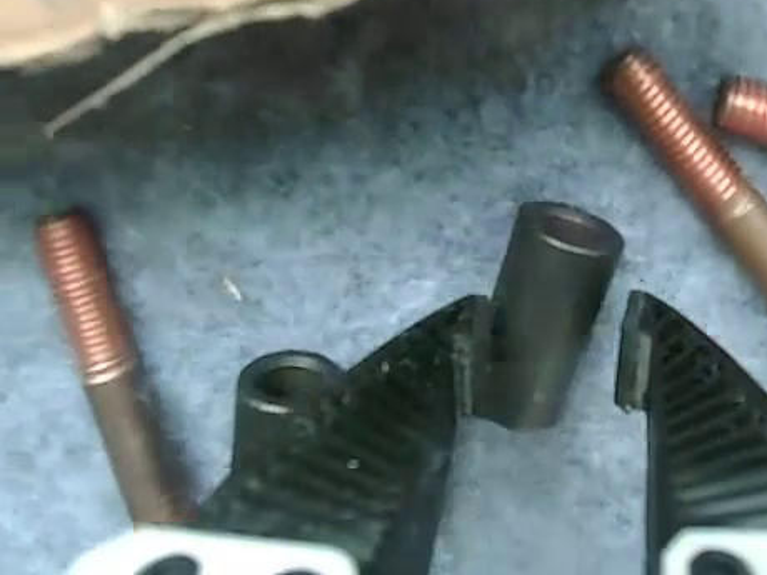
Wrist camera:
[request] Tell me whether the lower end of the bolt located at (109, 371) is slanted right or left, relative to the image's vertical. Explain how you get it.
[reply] Ends: lower (161, 529); upper (59, 215)
Result: Right.
